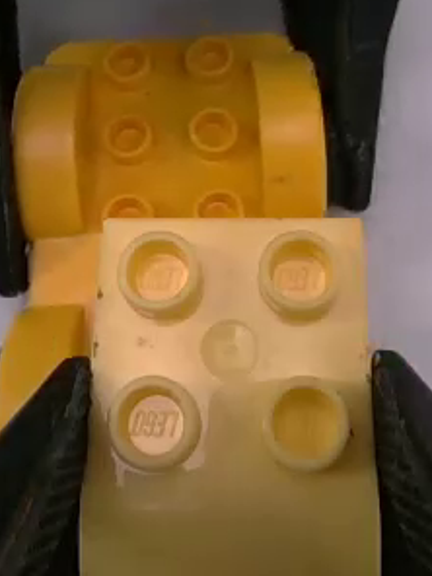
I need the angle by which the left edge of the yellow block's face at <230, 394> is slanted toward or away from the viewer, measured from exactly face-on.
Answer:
2 deg away.
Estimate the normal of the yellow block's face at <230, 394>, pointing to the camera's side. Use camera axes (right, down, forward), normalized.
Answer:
x=-0.05, y=-0.19, z=-0.98
